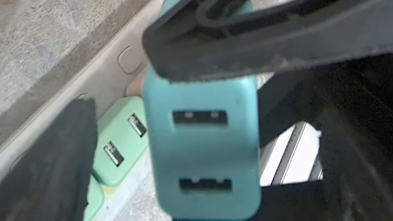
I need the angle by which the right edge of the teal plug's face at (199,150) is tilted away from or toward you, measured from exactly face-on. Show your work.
Normal (right, down, forward): (-0.04, 0.65, -0.76)
Result: toward me by 2°
